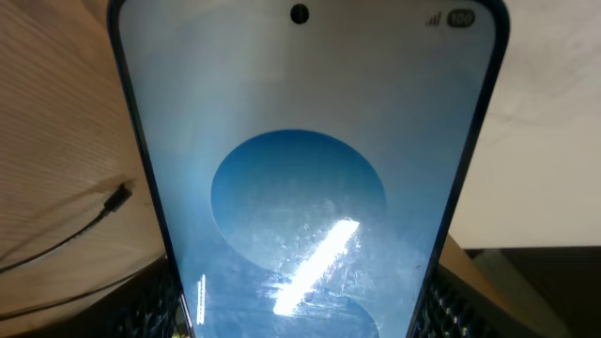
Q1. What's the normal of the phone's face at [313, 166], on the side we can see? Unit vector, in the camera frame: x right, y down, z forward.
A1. (-0.08, 0.42, -0.90)

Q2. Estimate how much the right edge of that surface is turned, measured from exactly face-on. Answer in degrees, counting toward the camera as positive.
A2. 2

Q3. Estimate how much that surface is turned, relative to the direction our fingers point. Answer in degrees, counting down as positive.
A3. -1

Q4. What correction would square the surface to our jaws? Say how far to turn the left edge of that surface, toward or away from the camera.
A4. turn it toward the camera by 4 degrees

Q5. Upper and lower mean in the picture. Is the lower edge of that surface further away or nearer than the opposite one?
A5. further away

